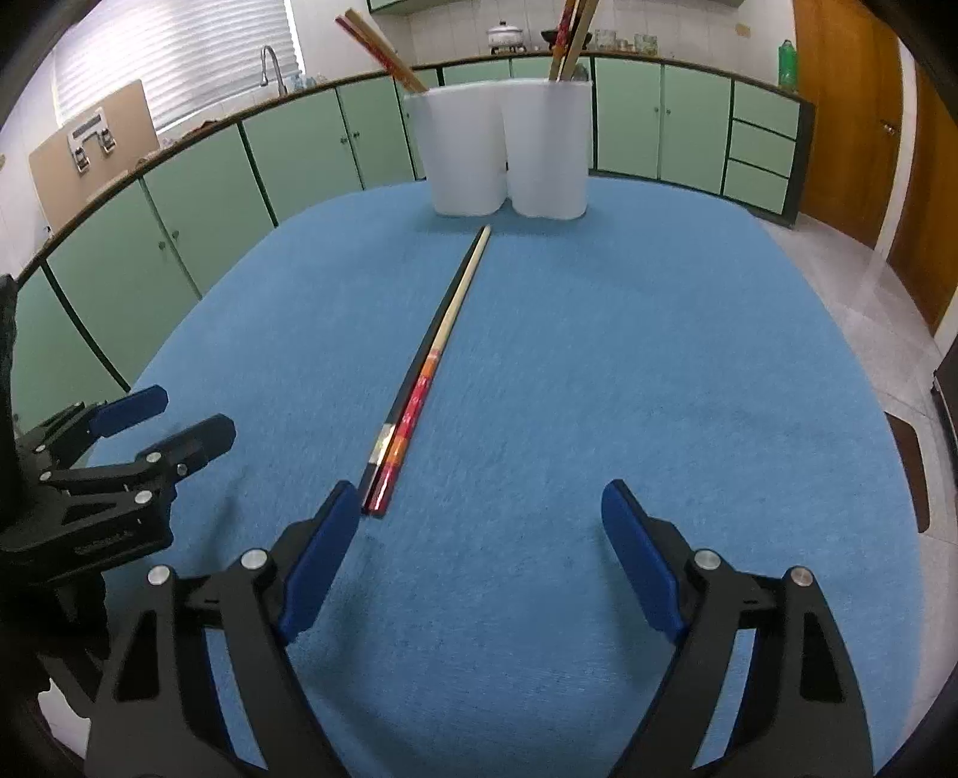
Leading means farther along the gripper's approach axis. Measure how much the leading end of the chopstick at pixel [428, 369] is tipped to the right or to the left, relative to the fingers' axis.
to the right by 15°

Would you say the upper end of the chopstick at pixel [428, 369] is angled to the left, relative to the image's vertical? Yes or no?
no

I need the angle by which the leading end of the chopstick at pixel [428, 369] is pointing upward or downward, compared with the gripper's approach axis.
upward by 37°

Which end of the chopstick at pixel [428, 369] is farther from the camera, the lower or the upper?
the upper end

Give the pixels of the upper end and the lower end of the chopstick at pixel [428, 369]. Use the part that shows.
[490, 226] and [374, 515]

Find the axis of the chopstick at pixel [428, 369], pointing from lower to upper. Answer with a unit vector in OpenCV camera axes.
[0.21, -0.76, 0.61]

